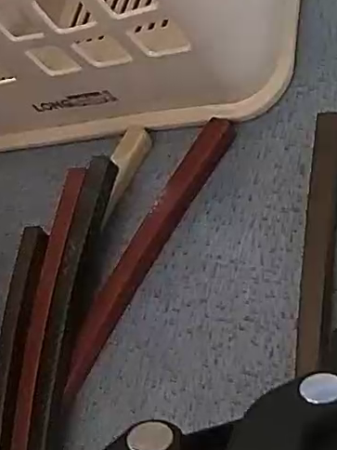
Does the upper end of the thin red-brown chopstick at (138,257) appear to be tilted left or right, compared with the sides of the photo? right
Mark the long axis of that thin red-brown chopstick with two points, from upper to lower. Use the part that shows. (227,120) and (60,397)
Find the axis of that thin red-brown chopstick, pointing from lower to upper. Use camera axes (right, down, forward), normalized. [0.55, -0.83, -0.04]
